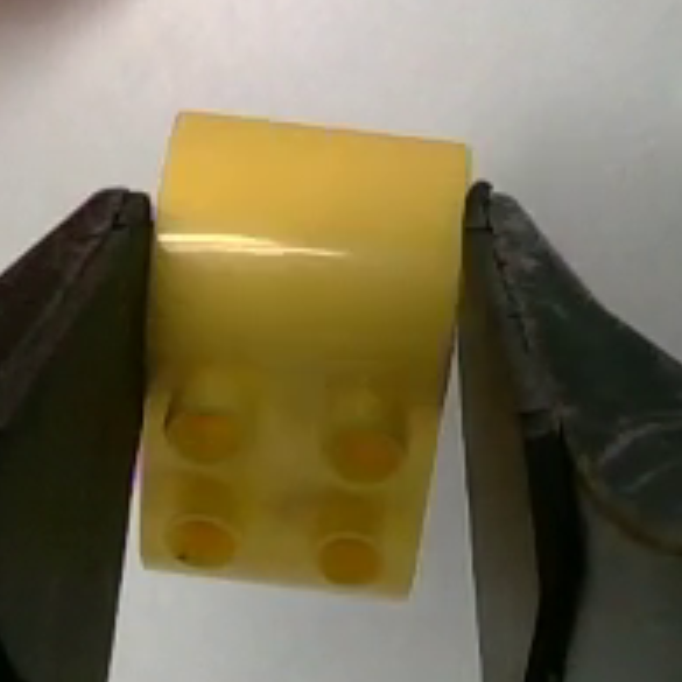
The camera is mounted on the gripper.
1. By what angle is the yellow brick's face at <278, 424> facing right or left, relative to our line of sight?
3° left
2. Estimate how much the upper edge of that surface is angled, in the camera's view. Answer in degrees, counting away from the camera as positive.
-41
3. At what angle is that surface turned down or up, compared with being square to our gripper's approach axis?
25° up
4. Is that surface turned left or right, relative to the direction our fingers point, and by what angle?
1° right
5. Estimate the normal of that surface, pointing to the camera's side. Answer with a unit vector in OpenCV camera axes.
x=0.00, y=0.61, z=-0.80
